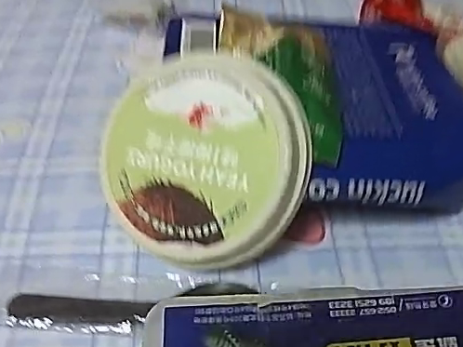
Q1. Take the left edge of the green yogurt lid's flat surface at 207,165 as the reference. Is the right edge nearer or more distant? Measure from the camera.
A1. nearer

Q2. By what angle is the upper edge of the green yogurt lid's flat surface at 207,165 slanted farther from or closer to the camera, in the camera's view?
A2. farther by 5°

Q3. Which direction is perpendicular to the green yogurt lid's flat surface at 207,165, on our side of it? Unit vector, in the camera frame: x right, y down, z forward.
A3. x=-0.28, y=-0.06, z=-0.96

